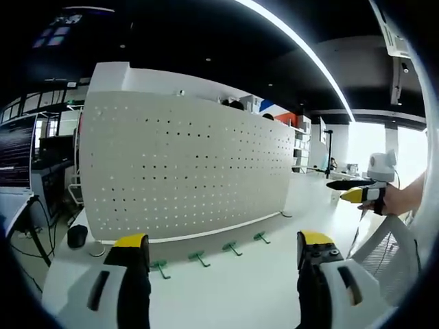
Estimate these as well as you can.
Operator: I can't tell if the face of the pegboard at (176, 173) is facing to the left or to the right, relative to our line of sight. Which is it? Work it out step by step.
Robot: Normal (right, down, forward): (0.49, 0.14, -0.86)
Result: Right.
